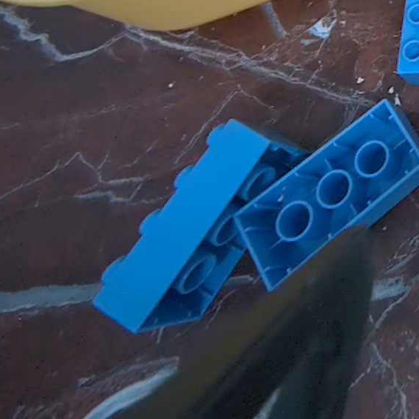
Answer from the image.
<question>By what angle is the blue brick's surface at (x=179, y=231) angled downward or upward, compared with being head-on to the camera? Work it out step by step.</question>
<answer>Normal (right, down, forward): [-0.54, -0.11, -0.83]
Result: 6 degrees upward</answer>
